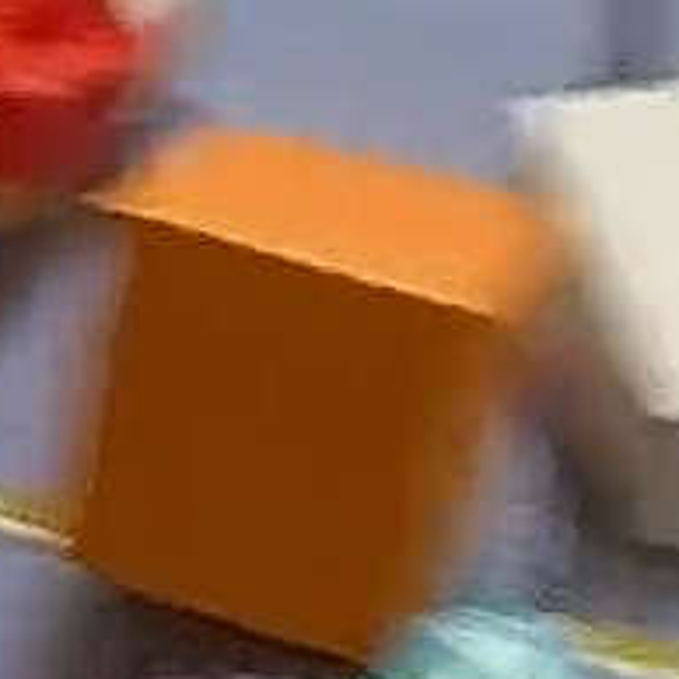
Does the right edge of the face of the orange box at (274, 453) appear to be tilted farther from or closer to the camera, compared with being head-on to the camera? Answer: closer
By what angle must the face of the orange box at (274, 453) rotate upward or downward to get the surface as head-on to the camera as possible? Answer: turn it 24 degrees up
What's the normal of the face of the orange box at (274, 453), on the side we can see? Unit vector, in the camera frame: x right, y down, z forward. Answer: x=-0.26, y=0.34, z=-0.90
